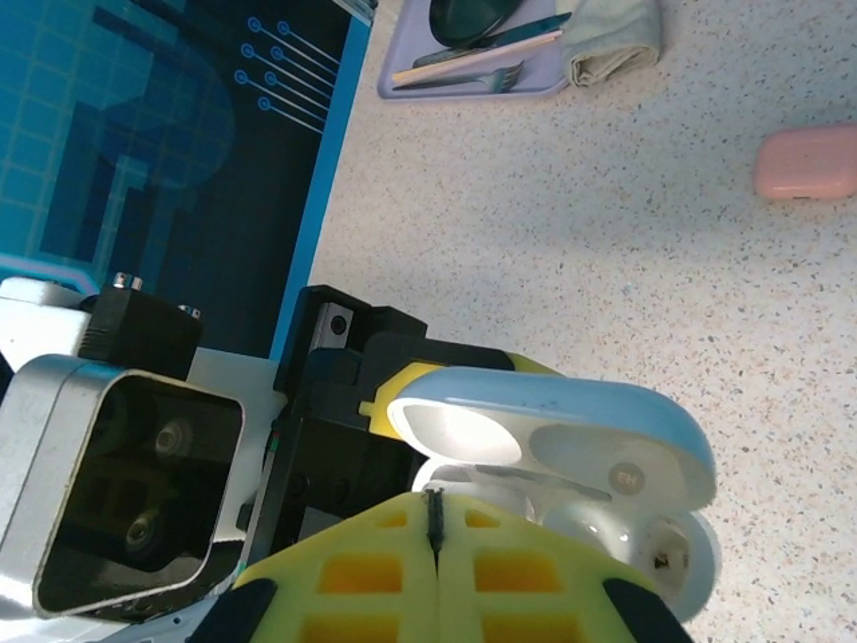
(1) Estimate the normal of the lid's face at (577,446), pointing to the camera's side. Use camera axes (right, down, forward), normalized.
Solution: (-0.48, 0.66, -0.59)
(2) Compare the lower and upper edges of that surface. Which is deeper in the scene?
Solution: The lower edge
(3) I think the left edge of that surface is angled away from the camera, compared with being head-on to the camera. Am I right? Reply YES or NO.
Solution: YES
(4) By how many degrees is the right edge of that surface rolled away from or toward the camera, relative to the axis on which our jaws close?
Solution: 28 degrees toward the camera
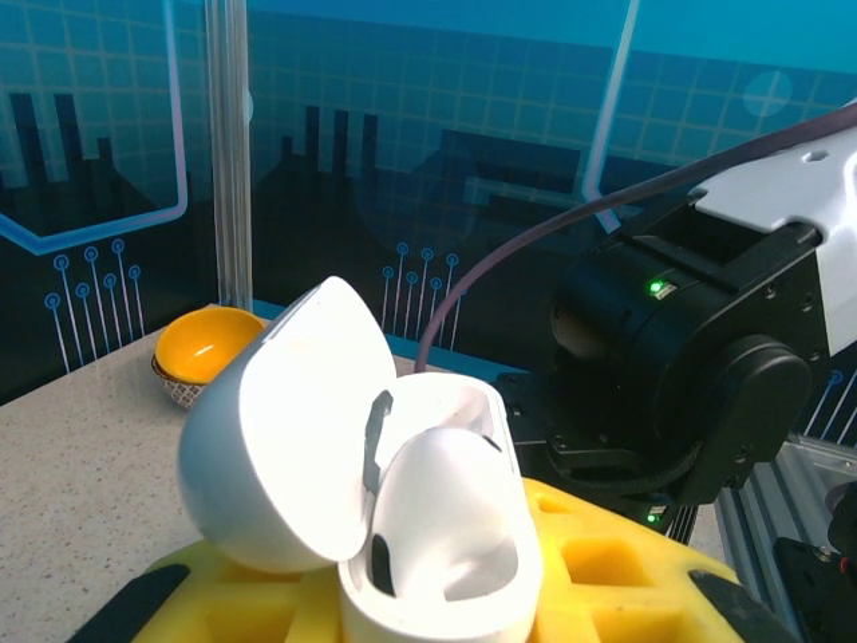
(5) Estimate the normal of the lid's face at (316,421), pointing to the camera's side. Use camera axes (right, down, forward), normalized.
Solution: (0.82, -0.42, -0.37)
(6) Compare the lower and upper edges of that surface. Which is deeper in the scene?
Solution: The upper edge
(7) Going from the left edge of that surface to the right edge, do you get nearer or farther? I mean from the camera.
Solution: Farther
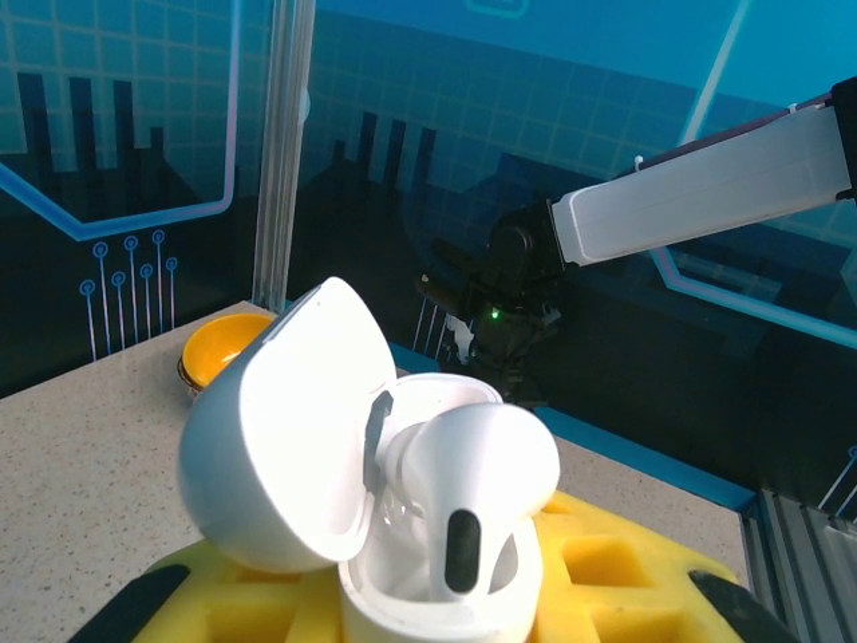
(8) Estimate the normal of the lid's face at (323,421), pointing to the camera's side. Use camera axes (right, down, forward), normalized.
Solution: (0.85, -0.46, -0.27)
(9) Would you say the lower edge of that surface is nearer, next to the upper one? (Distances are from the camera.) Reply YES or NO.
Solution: YES
